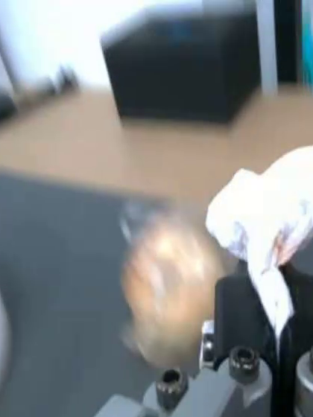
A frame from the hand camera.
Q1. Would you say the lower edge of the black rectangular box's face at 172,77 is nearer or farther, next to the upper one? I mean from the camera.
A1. Farther

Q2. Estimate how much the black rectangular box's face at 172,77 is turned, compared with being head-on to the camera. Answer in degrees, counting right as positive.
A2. -33

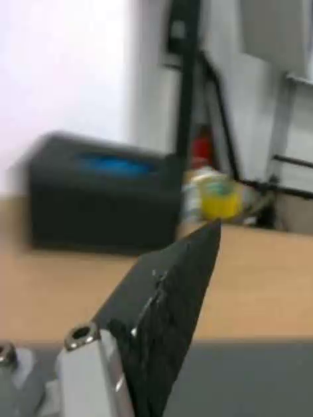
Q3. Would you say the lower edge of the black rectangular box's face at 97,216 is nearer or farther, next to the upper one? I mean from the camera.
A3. Farther

